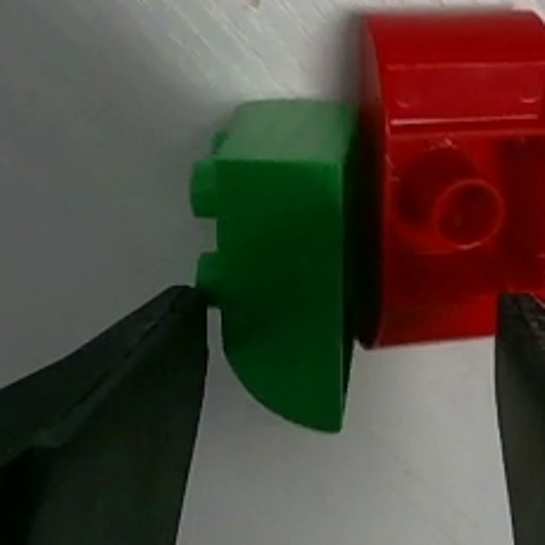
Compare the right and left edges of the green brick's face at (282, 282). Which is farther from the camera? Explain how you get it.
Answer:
Normal (right, down, forward): [-0.16, 0.39, -0.91]
Result: The left edge
